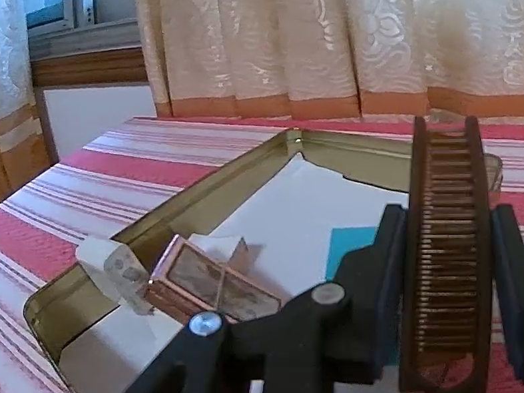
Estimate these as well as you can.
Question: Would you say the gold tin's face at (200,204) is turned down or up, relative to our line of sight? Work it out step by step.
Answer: Normal (right, down, forward): (0.75, 0.17, -0.64)
Result: down

